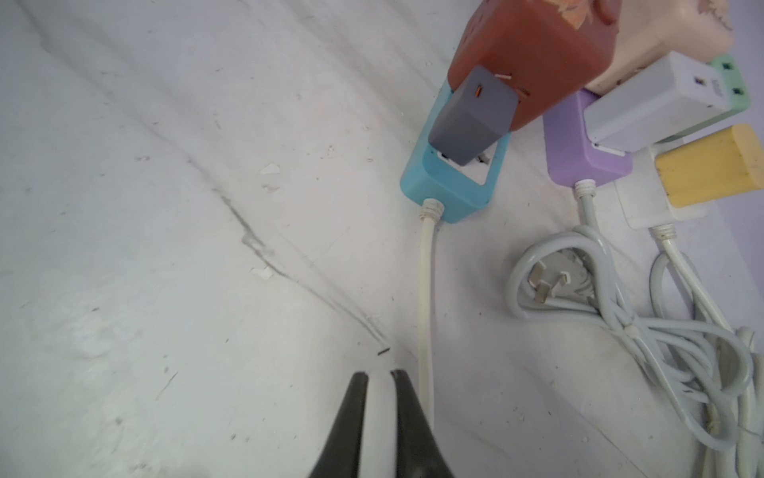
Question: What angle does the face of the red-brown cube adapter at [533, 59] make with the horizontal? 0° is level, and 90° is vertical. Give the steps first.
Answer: Normal (right, down, forward): [-0.38, 0.82, -0.42]
Up: [0.31, -0.19, -0.93]
Result: 83°

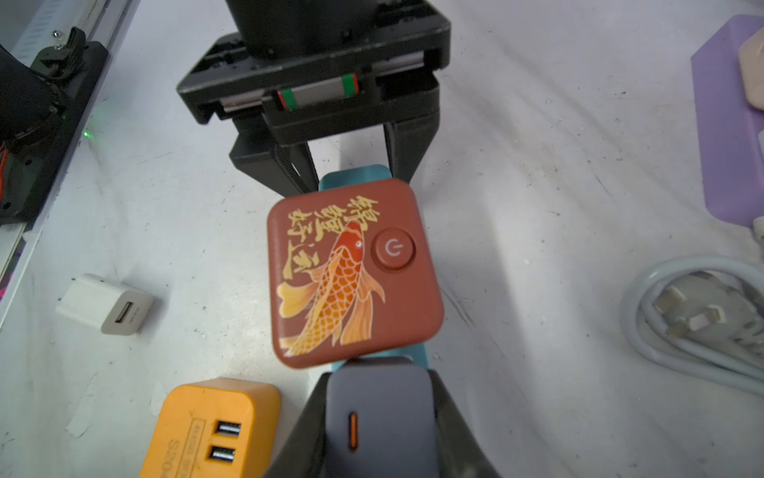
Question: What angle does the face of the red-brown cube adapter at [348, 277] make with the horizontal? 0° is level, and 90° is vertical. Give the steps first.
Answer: Normal (right, down, forward): [-0.01, -0.34, -0.94]
Up: [-0.05, -0.38, -0.92]
Result: 3°

